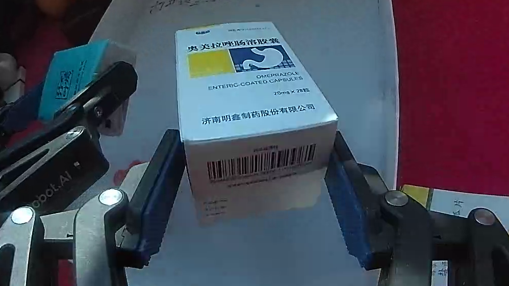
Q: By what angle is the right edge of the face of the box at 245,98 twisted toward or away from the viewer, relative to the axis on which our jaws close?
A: 2° toward the viewer
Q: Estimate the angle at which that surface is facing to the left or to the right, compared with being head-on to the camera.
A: 3° to the left
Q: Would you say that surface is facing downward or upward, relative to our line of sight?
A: upward
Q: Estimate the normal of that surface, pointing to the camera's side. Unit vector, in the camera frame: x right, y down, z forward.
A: x=-0.02, y=-0.67, z=-0.74
